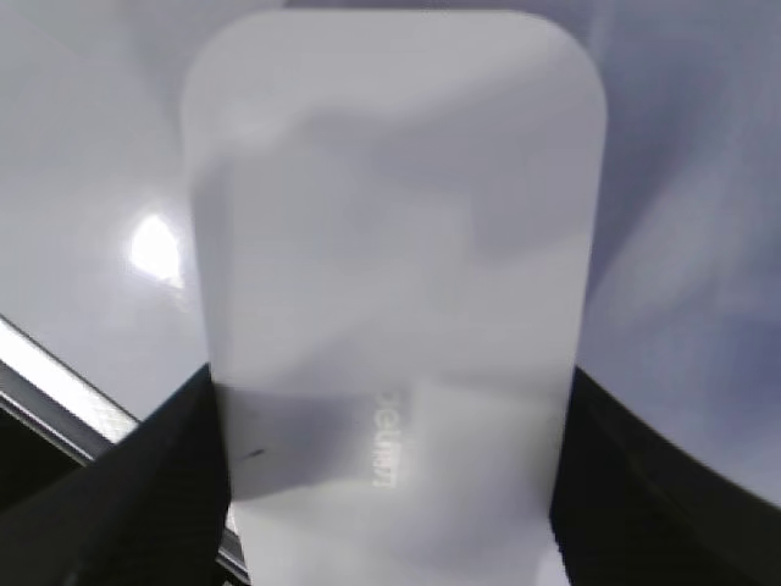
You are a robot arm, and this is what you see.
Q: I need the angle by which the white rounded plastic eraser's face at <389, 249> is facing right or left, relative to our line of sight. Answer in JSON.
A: {"direction": "left", "degrees": 4}
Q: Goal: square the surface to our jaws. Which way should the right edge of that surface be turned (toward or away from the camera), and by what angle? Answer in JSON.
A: {"turn": "away", "degrees": 5}
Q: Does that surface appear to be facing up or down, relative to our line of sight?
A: Down
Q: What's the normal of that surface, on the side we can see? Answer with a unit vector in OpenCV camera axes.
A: x=-0.07, y=0.37, z=-0.92
